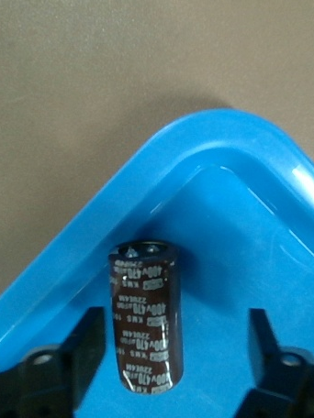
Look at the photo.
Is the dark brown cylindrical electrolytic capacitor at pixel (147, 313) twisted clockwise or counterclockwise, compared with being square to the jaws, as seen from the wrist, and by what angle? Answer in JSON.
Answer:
{"direction": "counterclockwise", "degrees": 2}
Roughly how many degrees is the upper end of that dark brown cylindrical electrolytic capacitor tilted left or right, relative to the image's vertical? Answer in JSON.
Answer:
{"direction": "left", "degrees": 5}
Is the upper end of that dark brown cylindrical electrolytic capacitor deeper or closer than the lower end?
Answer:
closer
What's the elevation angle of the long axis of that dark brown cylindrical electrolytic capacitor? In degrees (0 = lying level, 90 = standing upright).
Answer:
0 degrees
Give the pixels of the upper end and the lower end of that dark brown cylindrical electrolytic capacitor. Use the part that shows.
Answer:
(140, 241) and (154, 393)
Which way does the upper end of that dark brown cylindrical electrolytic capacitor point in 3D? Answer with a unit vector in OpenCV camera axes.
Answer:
x=-0.08, y=-0.97, z=-0.22
